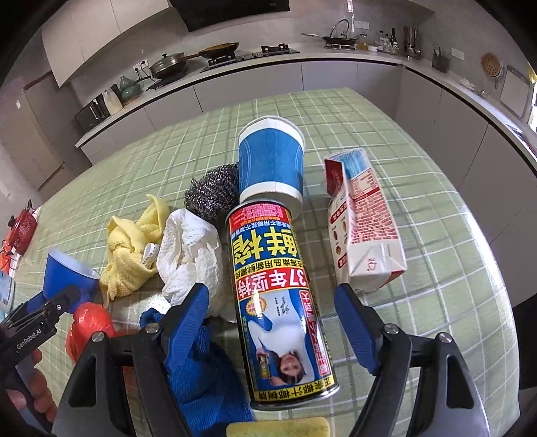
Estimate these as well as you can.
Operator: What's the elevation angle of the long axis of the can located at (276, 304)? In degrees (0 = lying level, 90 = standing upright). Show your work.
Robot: Ends: lower (296, 406); upper (257, 199)
Axis, upper to lower (right, down, forward): x=0.16, y=0.78, z=-0.61
Up: x=-0.16, y=-0.59, z=-0.79
Result: 0°
